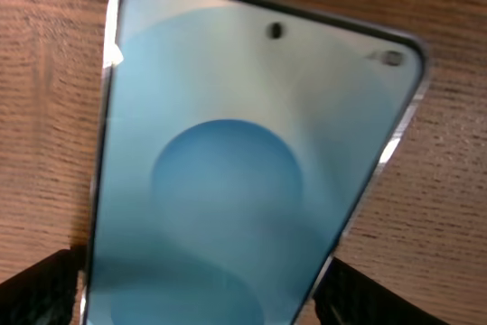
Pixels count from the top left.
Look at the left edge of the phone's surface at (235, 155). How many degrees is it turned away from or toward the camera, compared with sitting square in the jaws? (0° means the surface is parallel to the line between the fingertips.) Toward the camera by 1°.
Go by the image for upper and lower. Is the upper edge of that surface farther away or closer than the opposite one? Closer.
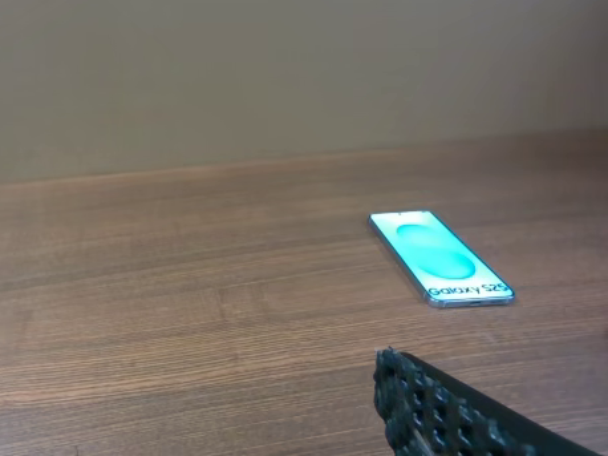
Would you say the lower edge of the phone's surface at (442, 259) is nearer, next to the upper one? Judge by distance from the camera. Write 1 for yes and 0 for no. 1
